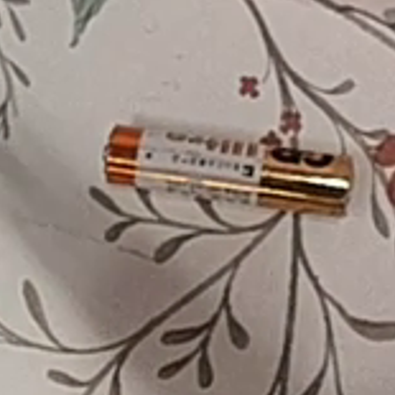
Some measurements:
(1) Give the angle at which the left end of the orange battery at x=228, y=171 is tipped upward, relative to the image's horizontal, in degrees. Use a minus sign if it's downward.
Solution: 7
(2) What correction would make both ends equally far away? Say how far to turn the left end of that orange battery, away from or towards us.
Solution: 0°
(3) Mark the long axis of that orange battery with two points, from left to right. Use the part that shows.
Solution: x=104, y=155 and x=353, y=186
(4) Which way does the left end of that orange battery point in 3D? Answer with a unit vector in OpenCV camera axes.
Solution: x=-0.99, y=-0.15, z=0.04
